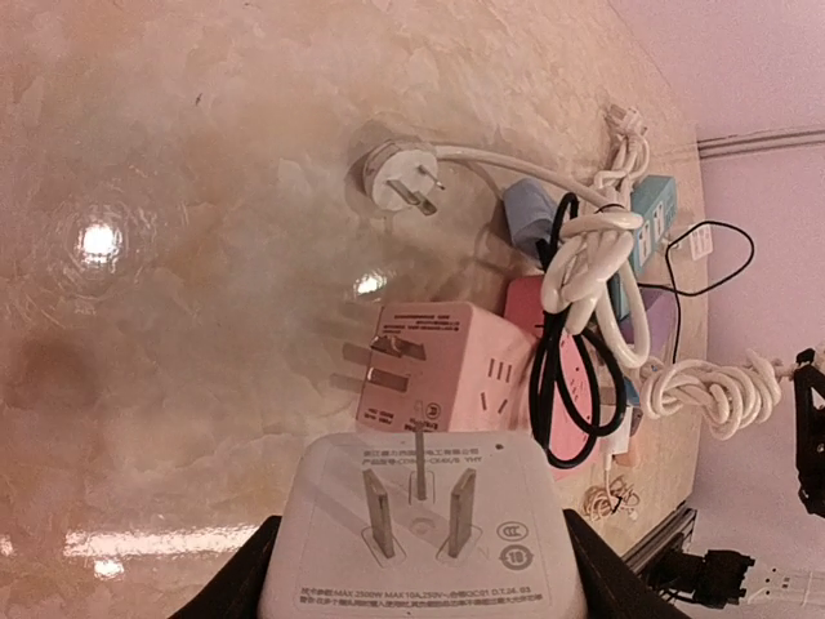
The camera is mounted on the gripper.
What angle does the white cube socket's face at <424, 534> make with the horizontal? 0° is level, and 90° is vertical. 71°.
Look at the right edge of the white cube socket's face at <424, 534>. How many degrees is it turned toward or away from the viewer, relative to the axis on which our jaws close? 1° toward.
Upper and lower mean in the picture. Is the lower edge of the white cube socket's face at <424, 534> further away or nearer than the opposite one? Nearer.
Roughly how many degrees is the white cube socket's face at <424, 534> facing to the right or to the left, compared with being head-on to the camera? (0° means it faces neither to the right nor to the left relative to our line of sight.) 1° left.
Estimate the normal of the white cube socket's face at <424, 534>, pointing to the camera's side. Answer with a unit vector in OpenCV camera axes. x=-0.04, y=-0.90, z=-0.44
